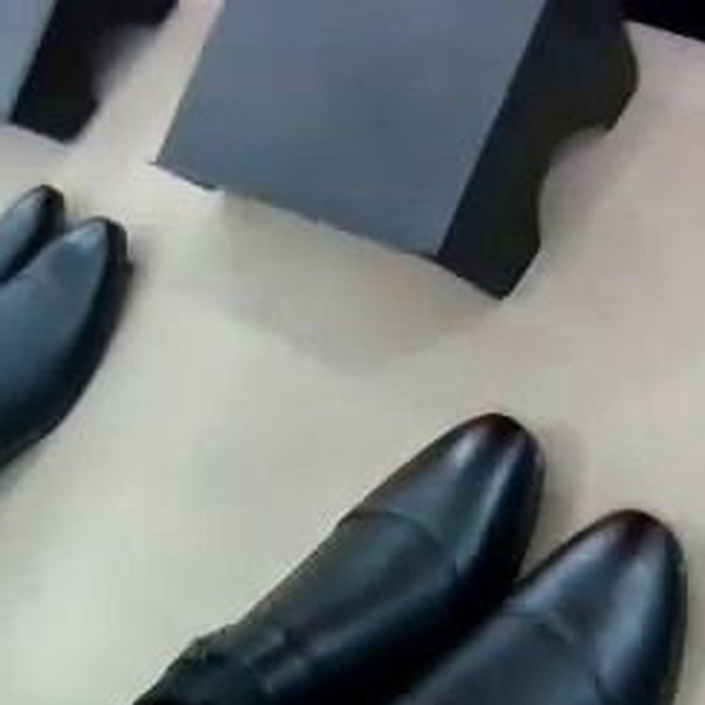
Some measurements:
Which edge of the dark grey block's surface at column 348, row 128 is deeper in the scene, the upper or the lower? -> the upper edge
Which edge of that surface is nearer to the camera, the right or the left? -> the right edge
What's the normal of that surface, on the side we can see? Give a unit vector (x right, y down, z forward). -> (-0.58, -0.28, -0.77)
